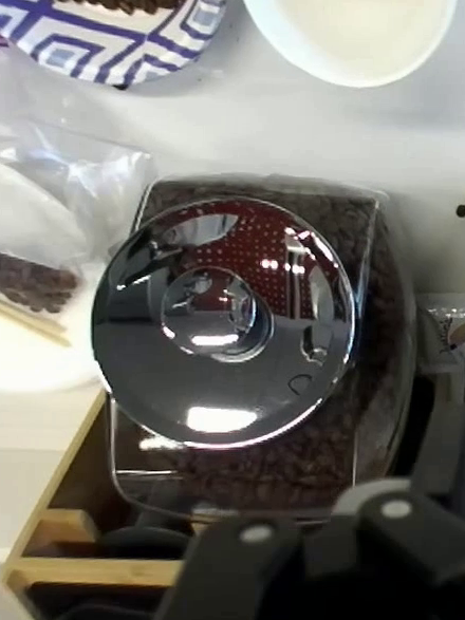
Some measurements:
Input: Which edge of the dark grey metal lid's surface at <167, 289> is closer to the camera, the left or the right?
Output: The right edge.
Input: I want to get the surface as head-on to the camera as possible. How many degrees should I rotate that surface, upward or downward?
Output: Turn it 12° downward.
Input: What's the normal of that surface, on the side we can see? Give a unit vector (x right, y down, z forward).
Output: x=-0.18, y=-0.18, z=-0.97
